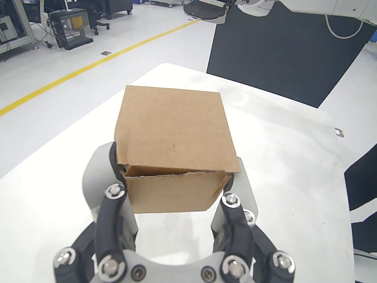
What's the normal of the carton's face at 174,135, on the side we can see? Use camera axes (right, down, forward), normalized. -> [0.16, -0.61, -0.78]
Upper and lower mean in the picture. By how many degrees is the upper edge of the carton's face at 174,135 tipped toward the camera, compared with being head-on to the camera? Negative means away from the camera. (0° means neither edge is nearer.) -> -40
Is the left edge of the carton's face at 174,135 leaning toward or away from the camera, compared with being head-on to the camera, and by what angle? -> toward the camera by 7 degrees
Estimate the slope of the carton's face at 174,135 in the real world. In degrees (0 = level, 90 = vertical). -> 7 degrees
